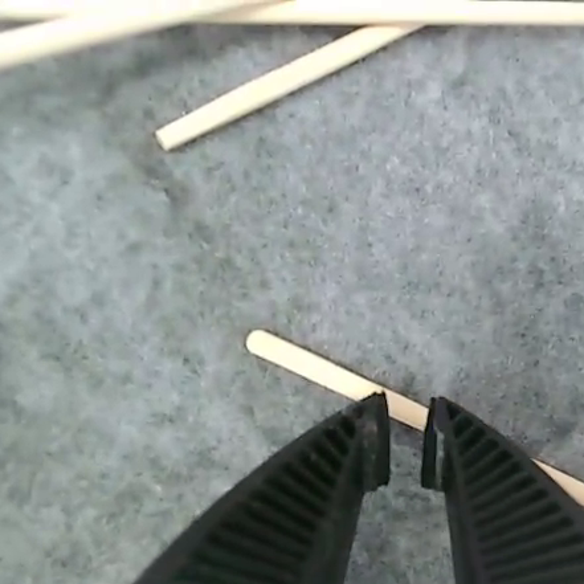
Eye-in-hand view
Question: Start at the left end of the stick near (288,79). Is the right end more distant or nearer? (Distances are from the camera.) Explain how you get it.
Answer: Ends: right (415,17); left (159,141)
Axis, left to right (right, down, forward): [0.83, -0.53, 0.15]
Result: more distant

